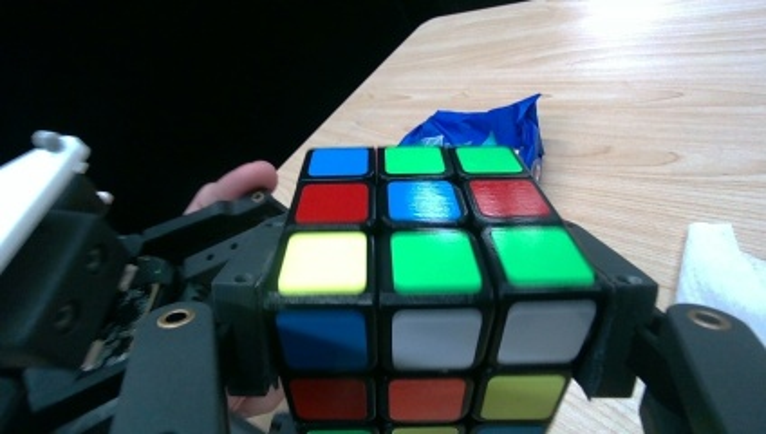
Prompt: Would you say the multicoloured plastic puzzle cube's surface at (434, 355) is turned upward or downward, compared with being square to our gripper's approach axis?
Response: down

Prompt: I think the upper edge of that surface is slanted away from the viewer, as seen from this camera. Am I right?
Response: no

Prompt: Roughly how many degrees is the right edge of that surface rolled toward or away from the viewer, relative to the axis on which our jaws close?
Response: 2° away

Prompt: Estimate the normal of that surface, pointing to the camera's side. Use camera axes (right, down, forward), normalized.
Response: (0.05, 0.54, -0.84)

